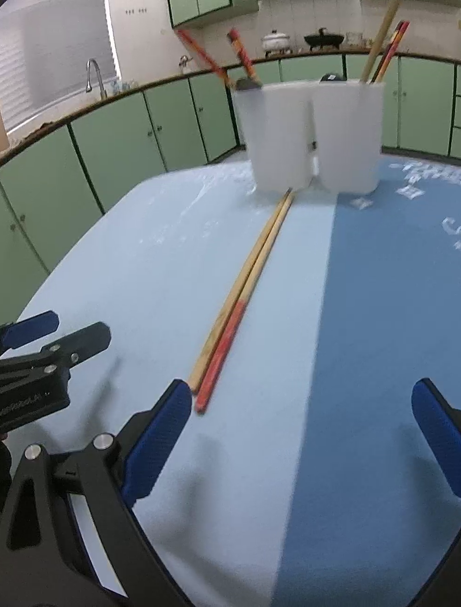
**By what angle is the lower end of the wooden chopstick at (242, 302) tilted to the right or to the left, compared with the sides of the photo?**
to the left by 24°

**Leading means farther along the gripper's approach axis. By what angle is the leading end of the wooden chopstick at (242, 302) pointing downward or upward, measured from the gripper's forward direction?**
upward by 35°

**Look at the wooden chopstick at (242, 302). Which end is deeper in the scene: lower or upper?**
the upper end

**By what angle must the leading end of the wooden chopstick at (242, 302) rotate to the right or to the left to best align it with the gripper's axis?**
turn it to the left by 14°

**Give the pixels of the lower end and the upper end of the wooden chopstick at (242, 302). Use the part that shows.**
(197, 413) and (293, 194)

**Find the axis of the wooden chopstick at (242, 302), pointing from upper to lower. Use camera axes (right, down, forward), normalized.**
x=-0.35, y=0.74, z=-0.57

